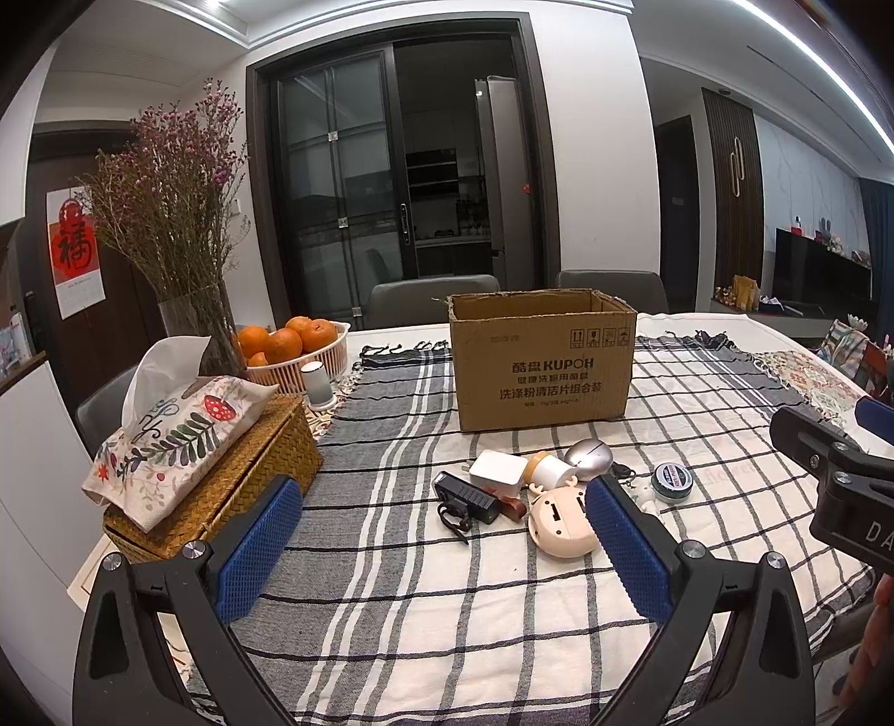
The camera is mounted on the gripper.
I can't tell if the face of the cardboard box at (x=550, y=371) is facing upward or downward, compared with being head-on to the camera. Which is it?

Downward

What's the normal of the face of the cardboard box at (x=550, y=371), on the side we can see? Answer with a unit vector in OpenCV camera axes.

[-0.01, 0.41, -0.91]

